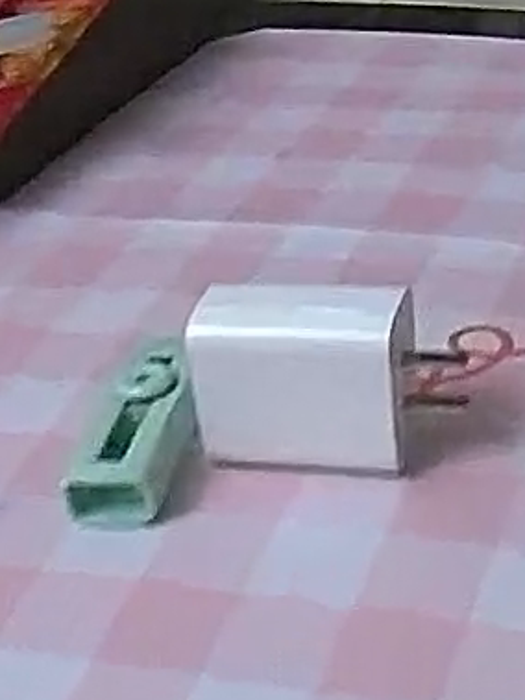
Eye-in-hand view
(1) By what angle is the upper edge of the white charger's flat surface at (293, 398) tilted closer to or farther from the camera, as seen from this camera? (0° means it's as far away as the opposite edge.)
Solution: 33° closer
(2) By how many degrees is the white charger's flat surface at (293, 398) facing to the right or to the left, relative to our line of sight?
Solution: 20° left
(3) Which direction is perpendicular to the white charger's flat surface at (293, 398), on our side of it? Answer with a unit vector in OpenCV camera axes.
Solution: (-0.31, 0.49, -0.81)
